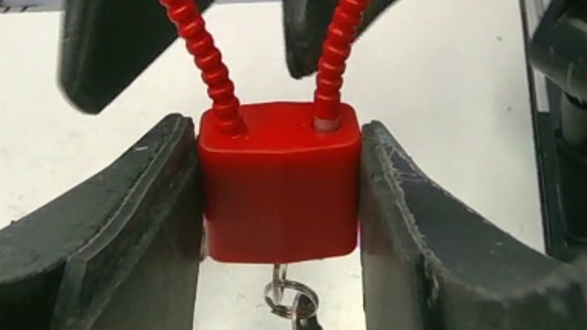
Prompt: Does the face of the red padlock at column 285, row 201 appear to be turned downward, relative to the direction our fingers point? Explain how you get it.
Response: Normal (right, down, forward): x=0.03, y=0.46, z=-0.89
Fingers: x=0.02, y=-0.87, z=0.50
Result: no

